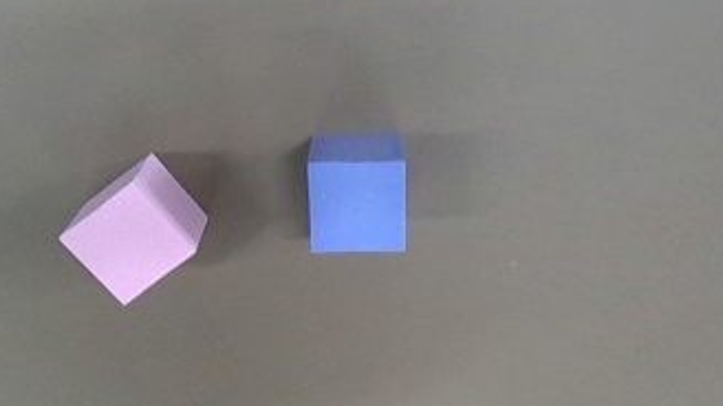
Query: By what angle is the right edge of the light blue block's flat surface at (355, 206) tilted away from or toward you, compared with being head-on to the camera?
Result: 1 degree toward.
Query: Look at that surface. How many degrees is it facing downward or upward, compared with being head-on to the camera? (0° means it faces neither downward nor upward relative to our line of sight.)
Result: 20 degrees down.
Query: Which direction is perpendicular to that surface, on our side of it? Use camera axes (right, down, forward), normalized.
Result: [-0.01, 0.34, -0.94]
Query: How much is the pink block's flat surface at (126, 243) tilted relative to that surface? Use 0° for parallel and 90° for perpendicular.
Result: 2 degrees.
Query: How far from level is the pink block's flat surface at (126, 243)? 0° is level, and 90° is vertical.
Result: 2 degrees.
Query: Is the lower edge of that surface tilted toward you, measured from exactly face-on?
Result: No.
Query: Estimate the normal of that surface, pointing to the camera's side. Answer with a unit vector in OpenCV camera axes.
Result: [0.03, 0.33, -0.94]
